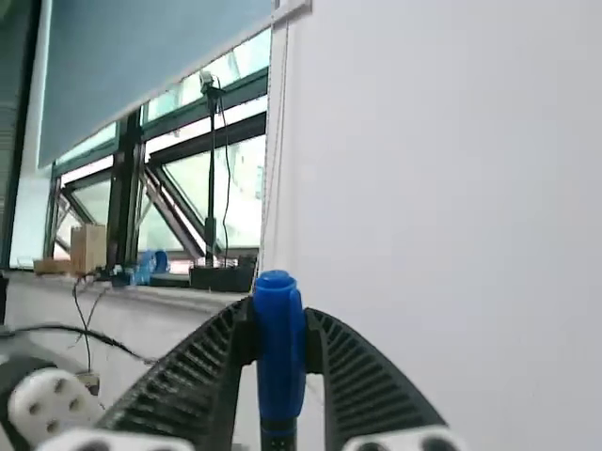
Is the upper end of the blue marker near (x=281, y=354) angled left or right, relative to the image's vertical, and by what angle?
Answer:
0°.
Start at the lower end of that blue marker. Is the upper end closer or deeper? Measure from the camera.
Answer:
Closer.
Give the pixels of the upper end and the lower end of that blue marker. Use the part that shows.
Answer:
(x=281, y=271) and (x=280, y=449)
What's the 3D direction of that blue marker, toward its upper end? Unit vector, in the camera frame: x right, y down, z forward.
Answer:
x=0.02, y=-0.97, z=-0.25
